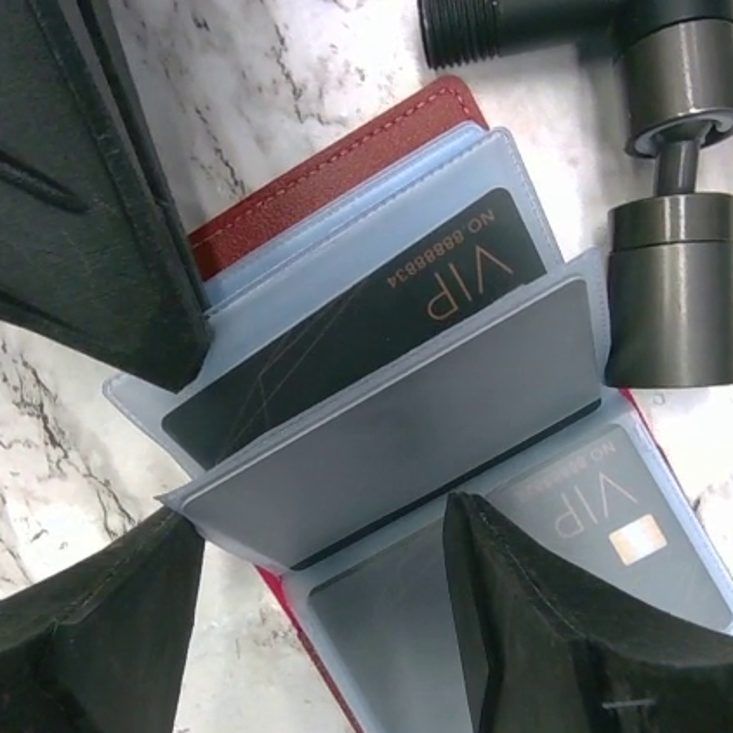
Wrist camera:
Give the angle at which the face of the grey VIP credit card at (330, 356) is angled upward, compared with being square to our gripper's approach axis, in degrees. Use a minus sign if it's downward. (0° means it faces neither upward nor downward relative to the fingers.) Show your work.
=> Normal (right, down, forward): [0.06, 0.27, -0.96]
Fingers: [-0.01, -0.71, 0.71]
Result: 30
